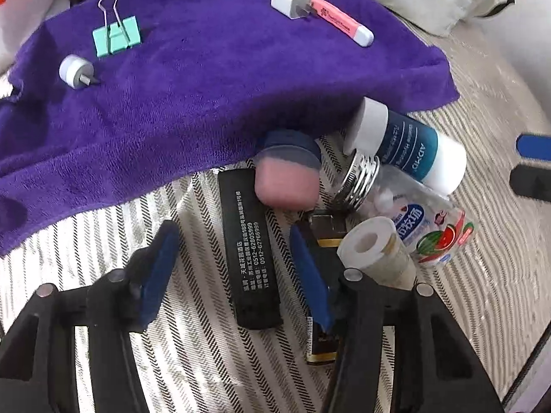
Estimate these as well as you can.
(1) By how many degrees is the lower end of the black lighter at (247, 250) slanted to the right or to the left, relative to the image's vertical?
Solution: right by 10°
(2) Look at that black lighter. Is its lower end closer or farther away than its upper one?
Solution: closer
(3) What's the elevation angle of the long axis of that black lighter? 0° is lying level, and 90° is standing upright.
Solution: 6°
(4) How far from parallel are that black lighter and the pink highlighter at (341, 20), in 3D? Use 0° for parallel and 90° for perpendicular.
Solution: 23°
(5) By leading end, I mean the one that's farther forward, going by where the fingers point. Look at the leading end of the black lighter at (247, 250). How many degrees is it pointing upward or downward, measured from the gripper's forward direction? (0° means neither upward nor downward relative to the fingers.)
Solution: up by 41°
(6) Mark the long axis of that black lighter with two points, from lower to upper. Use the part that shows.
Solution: (262, 330) and (232, 169)
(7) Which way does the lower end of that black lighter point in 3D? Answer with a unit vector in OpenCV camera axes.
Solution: x=0.23, y=0.90, z=-0.36
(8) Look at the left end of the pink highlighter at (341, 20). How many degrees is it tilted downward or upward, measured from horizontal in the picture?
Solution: up by 35°
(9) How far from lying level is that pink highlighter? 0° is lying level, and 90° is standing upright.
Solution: 0°
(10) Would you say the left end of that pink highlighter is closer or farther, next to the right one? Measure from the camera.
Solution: farther
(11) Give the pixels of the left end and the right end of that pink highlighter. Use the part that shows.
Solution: (309, 0) and (371, 43)
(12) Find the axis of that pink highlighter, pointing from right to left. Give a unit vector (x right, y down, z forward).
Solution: x=-0.56, y=-0.81, z=0.19
